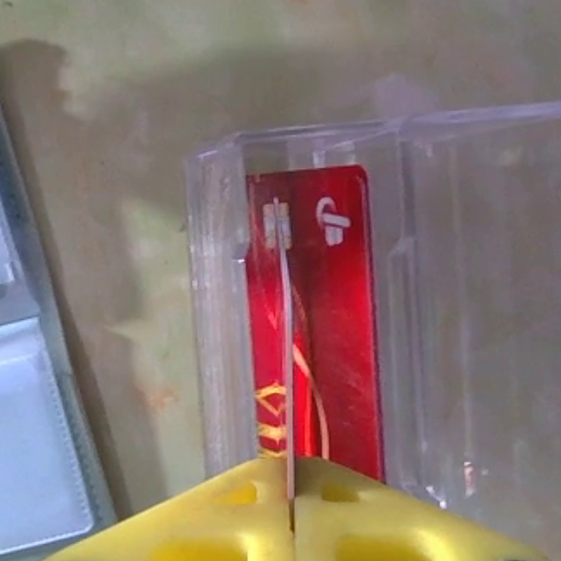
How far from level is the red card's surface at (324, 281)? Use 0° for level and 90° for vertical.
27 degrees.
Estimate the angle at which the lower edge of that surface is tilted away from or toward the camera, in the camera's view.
Away from the camera by 12 degrees.
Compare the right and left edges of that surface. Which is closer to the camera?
The right edge.
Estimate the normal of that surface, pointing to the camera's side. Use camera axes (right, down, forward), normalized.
[-0.45, 0.18, -0.87]
